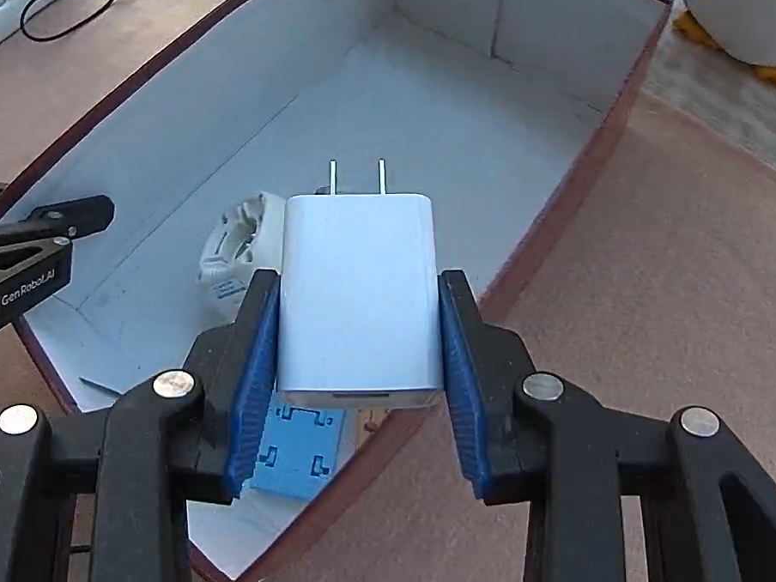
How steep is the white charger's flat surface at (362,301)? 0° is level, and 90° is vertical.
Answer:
14 degrees
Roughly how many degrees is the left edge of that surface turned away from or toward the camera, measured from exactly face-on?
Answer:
toward the camera by 2 degrees
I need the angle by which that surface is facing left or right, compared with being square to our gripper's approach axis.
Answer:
right by 1 degree
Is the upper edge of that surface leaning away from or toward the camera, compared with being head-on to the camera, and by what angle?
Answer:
away from the camera by 8 degrees
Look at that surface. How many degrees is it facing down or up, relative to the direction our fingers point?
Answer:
up by 39 degrees
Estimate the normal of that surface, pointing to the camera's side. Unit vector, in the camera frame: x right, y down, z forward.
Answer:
x=0.08, y=-0.16, z=-0.98
